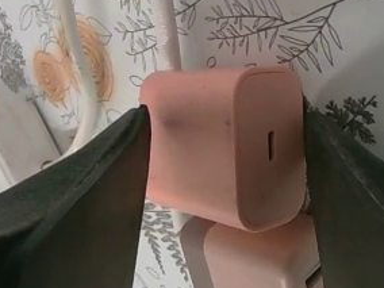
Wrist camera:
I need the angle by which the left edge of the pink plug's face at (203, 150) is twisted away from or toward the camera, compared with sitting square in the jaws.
away by 45 degrees
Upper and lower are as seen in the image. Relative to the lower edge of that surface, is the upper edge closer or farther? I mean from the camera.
closer
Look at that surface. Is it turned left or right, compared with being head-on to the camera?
left
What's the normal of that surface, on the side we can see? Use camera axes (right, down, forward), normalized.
(-0.76, 0.22, -0.61)
